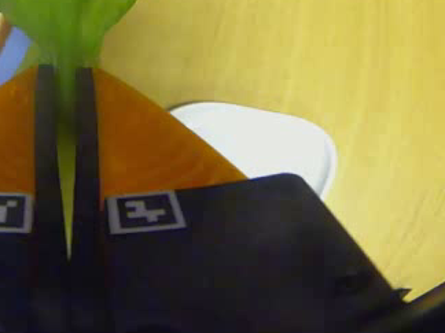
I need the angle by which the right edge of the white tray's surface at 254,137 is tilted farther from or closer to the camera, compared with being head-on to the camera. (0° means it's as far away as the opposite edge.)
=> 10 degrees farther
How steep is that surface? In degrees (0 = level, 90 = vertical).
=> 7 degrees
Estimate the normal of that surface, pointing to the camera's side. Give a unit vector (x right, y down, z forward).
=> (0.11, 0.12, -0.99)
